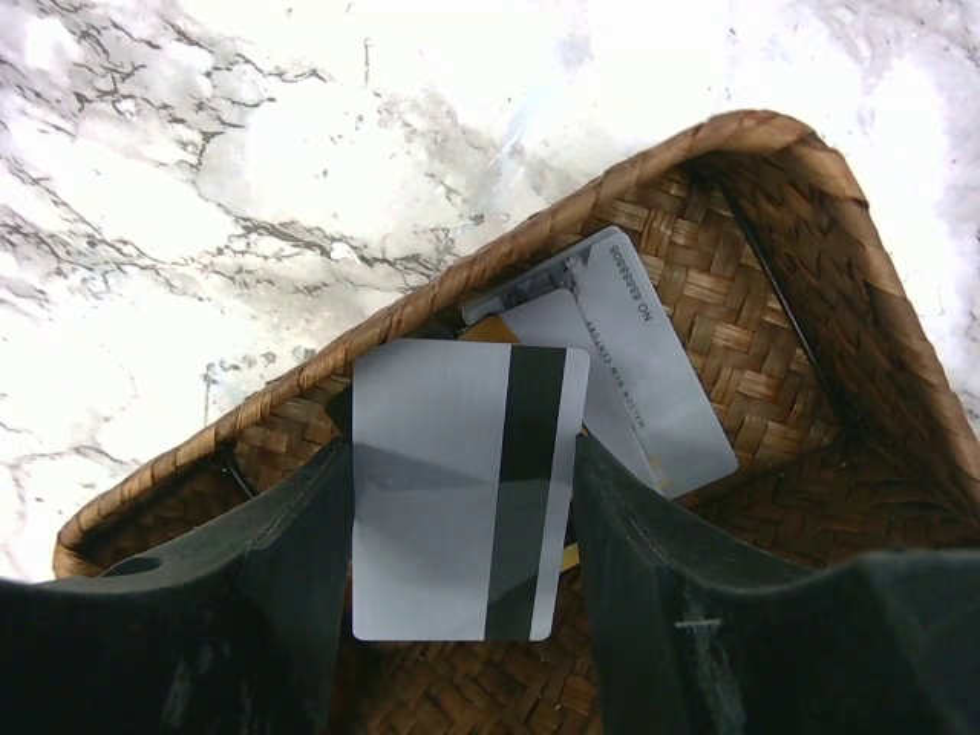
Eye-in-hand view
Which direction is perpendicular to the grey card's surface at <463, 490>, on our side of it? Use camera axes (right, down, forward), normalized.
(0.08, 0.33, -0.94)
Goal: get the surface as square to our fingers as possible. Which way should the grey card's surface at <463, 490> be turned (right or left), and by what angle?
Turn it 6° left
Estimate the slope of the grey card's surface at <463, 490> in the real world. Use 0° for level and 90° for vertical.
11°
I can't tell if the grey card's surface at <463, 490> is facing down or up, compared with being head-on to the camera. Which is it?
Down
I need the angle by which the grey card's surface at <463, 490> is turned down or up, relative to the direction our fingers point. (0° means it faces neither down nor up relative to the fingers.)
30° up
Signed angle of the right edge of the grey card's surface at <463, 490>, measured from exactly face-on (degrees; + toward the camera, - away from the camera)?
-2
